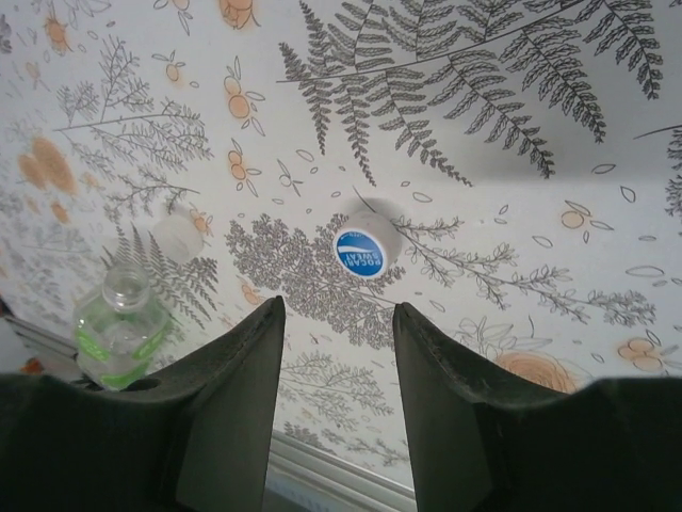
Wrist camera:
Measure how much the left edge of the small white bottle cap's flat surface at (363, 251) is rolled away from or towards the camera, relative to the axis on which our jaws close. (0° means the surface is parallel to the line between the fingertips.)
Away by 28°
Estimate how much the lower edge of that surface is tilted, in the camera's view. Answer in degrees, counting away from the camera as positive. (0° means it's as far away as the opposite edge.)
33
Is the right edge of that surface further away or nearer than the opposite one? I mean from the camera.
Nearer
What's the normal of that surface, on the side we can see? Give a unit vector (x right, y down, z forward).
[-0.48, 0.50, -0.72]
